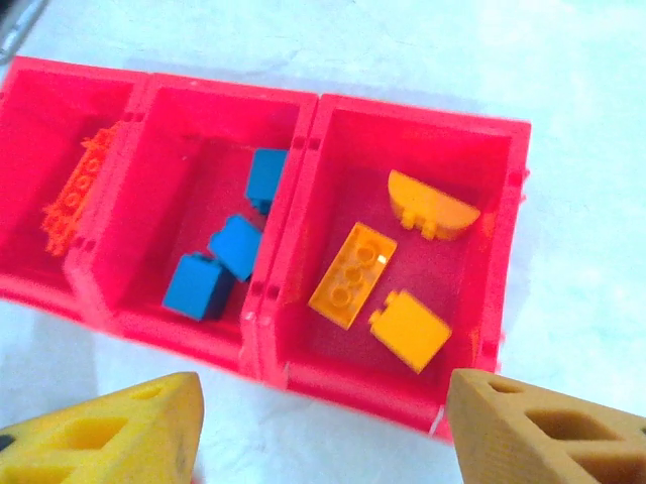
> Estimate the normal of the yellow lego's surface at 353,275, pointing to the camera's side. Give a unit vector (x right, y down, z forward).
(-0.17, -0.25, -0.95)
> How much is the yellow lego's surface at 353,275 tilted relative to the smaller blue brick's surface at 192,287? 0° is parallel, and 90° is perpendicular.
1 deg
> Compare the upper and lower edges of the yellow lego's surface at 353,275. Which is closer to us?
the lower edge
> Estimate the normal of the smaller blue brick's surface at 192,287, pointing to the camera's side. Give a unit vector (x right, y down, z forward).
(-0.16, -0.25, -0.96)
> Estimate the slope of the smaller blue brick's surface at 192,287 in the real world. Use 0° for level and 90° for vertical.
1 deg
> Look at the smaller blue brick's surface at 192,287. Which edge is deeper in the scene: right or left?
the left edge
